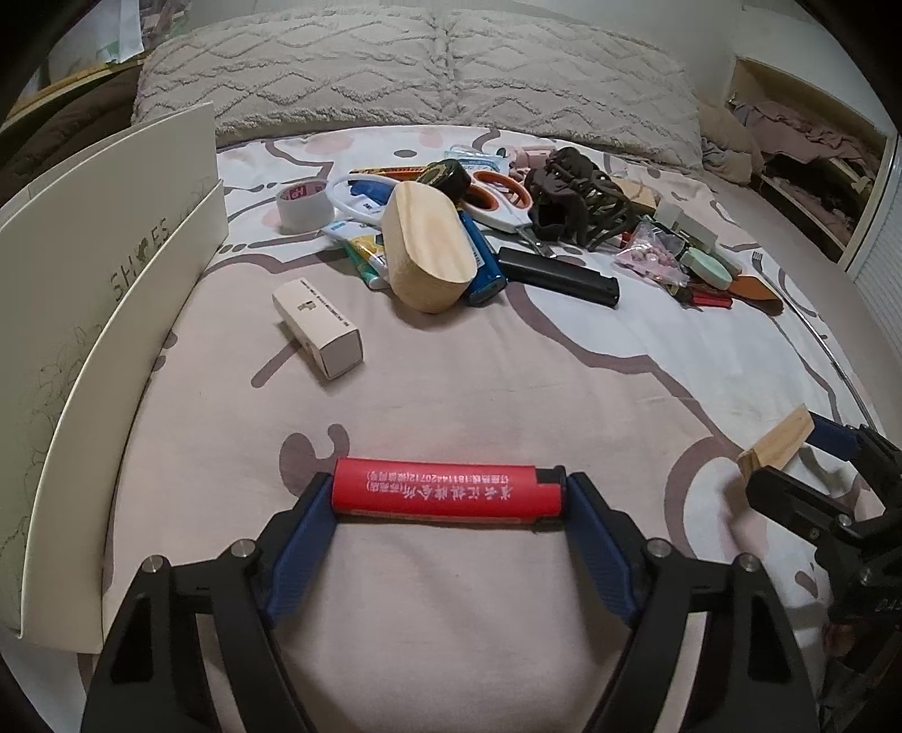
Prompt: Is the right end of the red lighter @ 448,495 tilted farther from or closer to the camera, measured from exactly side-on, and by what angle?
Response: 3° farther

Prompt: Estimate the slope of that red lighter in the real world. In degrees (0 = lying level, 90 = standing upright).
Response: 1°

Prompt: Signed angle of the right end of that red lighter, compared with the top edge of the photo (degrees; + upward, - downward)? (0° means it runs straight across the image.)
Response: -1

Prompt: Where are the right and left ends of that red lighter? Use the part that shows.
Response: 565,493 and 330,488

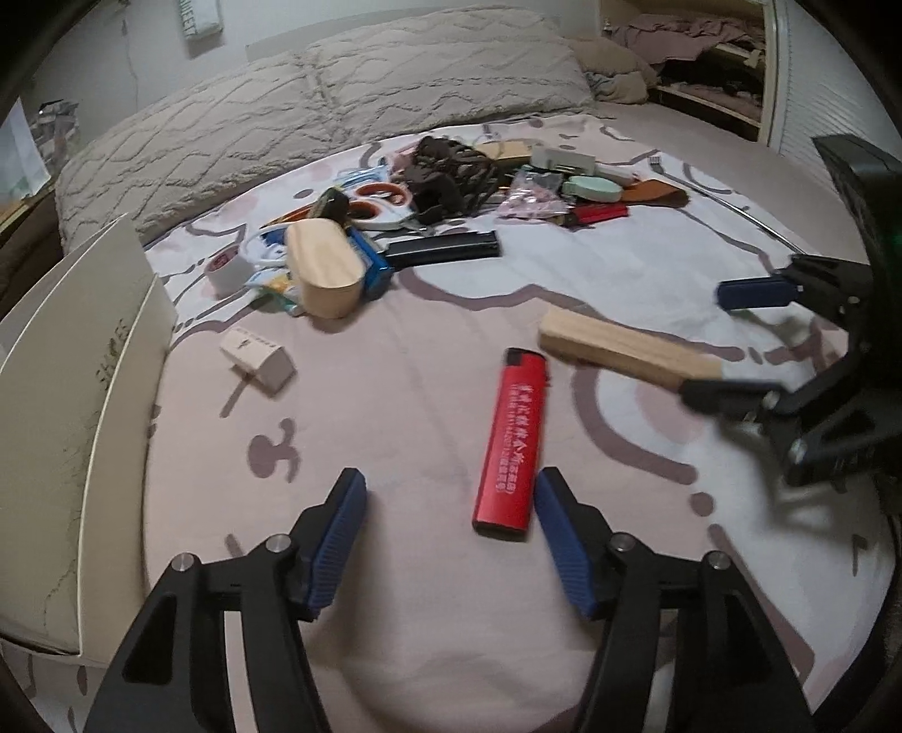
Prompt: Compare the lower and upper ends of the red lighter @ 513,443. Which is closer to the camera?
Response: Lower

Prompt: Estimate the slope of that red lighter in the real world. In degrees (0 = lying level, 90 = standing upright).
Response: 2°

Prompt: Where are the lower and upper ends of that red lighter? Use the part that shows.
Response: 495,535 and 528,349

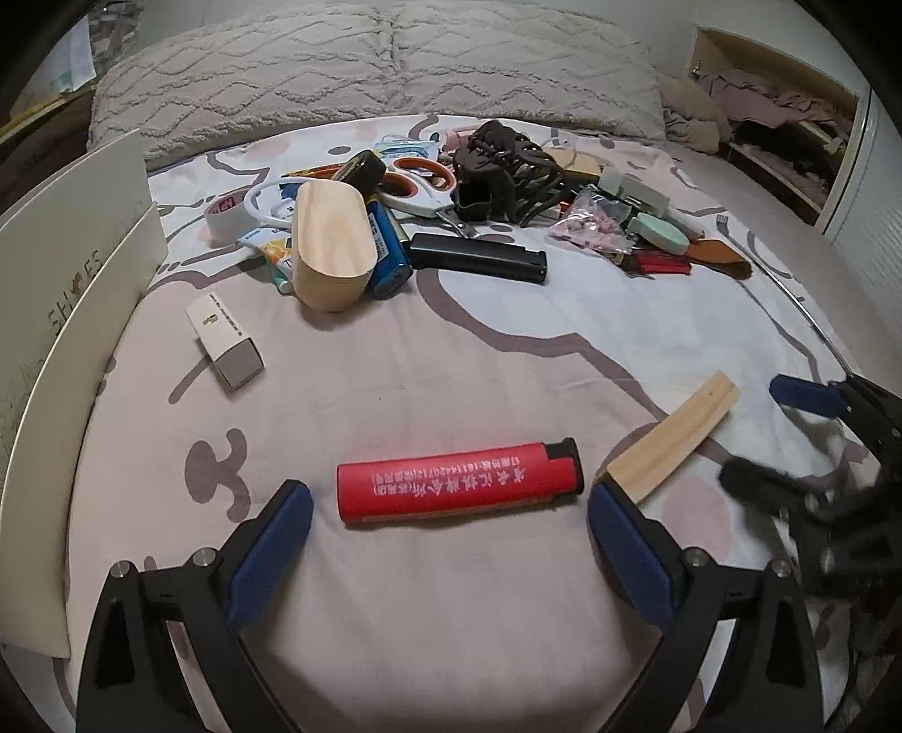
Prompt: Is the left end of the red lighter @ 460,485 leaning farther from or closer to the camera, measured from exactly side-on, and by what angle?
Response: 5° closer

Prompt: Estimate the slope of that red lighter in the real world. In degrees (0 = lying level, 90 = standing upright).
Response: 3°

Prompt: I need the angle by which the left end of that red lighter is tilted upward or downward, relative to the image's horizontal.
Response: 7° down

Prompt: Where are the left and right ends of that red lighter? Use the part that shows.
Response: 337,497 and 582,465

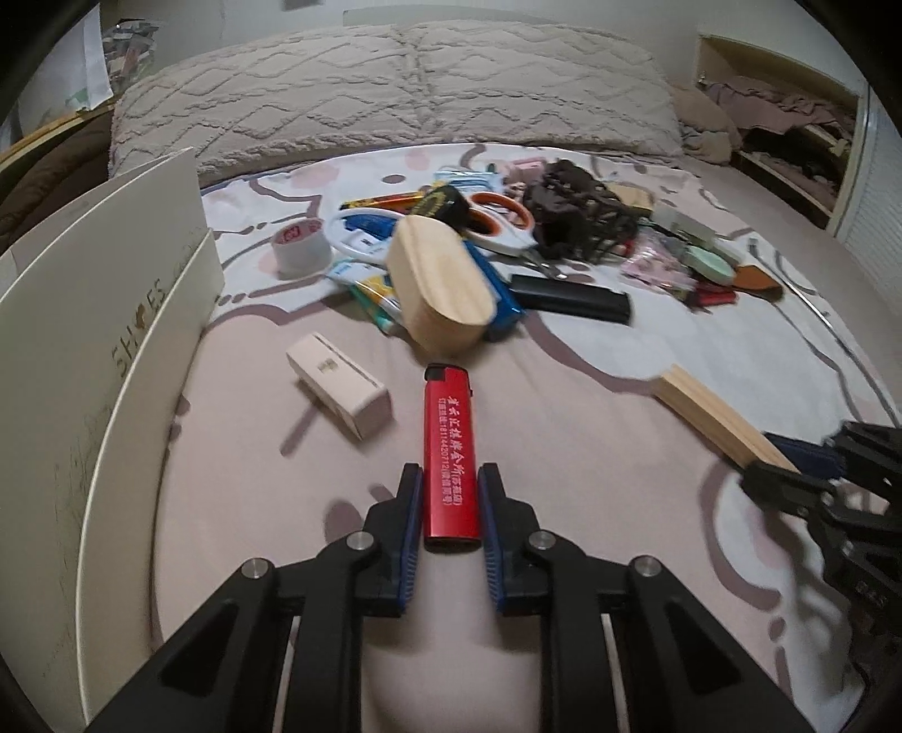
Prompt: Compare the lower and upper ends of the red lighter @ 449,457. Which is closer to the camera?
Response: Lower

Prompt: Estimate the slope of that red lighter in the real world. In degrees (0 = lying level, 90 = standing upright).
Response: 1°

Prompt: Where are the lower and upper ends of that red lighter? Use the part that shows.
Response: 452,550 and 446,363

